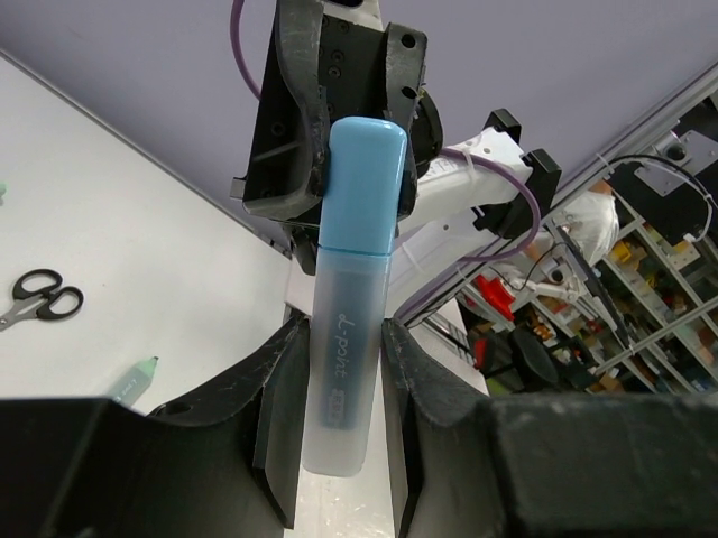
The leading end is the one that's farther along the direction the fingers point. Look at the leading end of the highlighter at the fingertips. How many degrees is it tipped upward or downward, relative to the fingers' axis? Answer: 53° up
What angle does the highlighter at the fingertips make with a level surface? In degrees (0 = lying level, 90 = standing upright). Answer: 51°
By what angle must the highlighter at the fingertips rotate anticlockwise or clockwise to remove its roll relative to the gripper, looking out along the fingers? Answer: Turn it 11° anticlockwise
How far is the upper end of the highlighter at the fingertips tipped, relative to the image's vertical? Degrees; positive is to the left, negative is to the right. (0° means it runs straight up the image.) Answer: -8
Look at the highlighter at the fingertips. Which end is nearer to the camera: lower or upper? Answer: Upper
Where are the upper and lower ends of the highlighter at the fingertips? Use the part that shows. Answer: [374, 119] and [324, 474]
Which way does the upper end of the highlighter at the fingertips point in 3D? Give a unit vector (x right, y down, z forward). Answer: (0.14, -0.96, -0.23)
